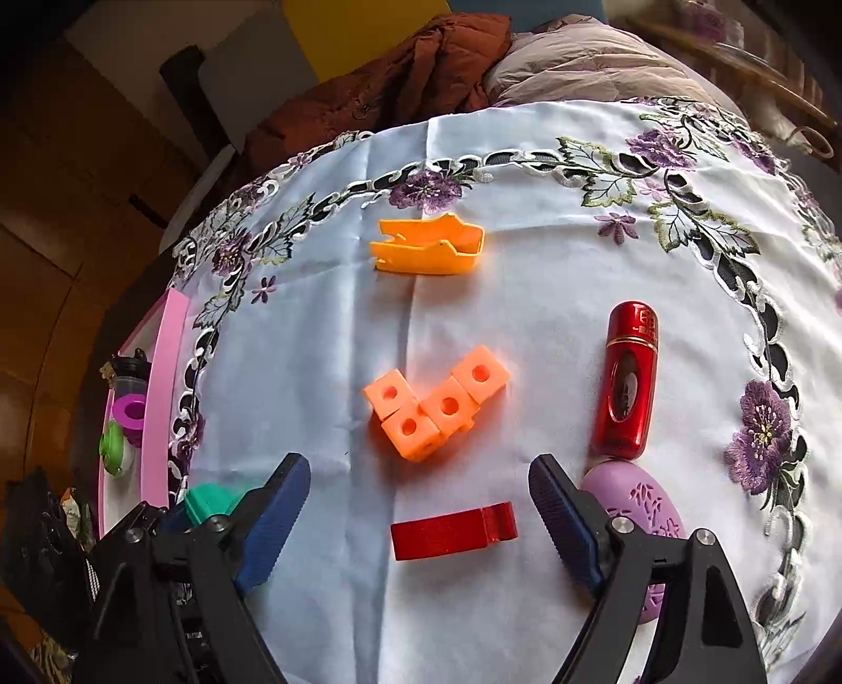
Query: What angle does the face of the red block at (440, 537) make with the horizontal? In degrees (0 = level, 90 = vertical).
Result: 8 deg
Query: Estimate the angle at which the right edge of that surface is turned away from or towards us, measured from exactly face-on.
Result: 17 deg towards
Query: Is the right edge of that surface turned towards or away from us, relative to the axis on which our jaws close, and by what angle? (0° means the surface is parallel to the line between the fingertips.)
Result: 20 deg towards
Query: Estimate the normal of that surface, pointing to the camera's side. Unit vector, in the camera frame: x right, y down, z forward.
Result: (-0.34, -0.30, -0.89)
